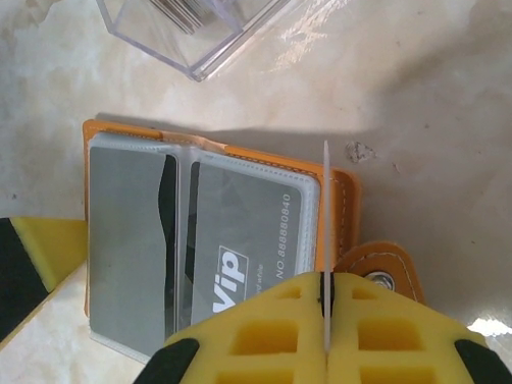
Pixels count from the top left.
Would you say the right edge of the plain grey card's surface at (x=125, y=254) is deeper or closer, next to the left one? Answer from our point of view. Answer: closer
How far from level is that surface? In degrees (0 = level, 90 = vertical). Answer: 1°
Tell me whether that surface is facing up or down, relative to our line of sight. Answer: down
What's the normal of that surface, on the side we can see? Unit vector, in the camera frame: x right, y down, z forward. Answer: x=-0.63, y=0.16, z=-0.76
